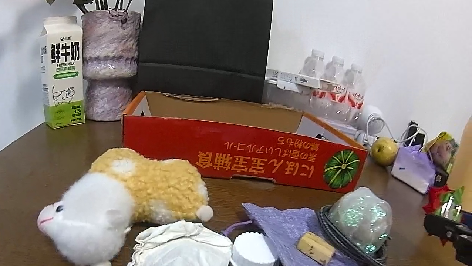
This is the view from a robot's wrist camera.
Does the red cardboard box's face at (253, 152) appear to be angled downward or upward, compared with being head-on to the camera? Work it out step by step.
Normal (right, down, forward): (0.20, 0.31, -0.93)
Result: down
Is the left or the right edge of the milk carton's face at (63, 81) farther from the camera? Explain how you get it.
Normal (right, down, forward): (0.74, 0.27, -0.61)
Result: right
